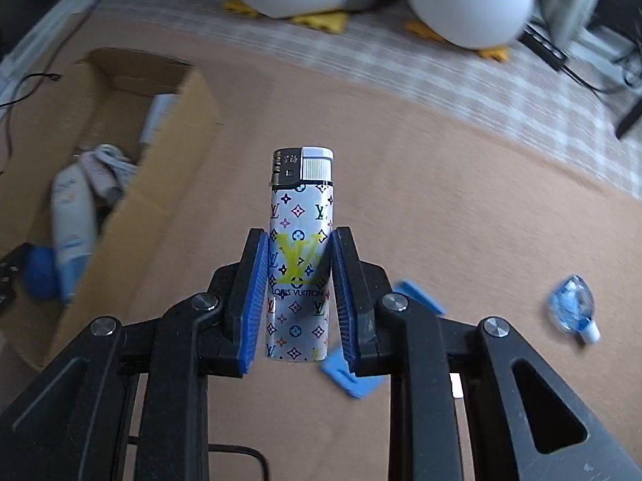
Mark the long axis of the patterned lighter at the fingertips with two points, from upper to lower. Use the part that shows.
x=304, y=147 and x=297, y=361
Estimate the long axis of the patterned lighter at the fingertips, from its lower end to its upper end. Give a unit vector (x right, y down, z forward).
x=0.03, y=-1.00, z=-0.05
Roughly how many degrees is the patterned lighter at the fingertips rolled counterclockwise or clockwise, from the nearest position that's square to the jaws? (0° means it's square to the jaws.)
clockwise by 2°
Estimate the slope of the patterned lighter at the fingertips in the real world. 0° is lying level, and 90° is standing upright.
17°
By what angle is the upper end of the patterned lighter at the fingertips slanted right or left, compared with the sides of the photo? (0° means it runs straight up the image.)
right by 2°
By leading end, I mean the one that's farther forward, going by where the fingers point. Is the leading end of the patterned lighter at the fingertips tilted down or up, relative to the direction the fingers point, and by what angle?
up by 63°
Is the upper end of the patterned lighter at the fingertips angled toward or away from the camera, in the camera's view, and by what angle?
toward the camera by 6°
